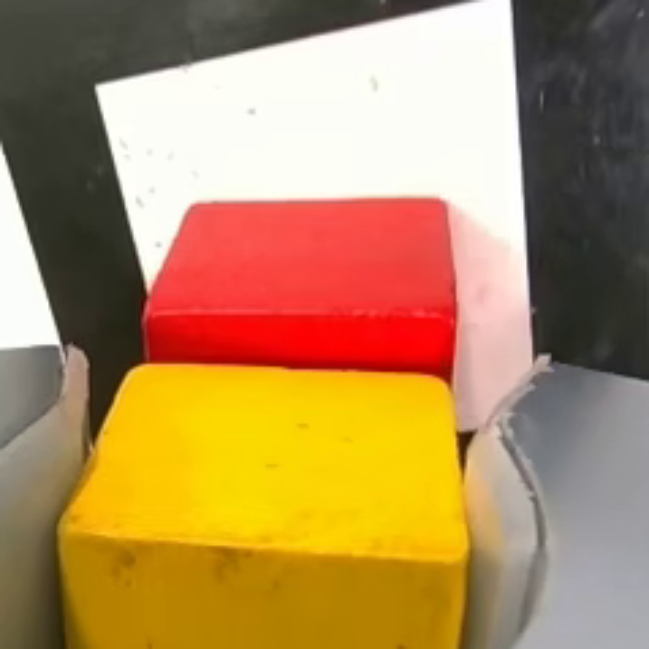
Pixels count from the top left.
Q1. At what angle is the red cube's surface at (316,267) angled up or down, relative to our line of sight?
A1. 67 degrees up.

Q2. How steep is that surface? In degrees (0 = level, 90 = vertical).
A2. 90 degrees.

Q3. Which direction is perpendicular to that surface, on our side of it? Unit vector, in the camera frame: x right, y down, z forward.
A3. (-0.02, -0.90, -0.43)

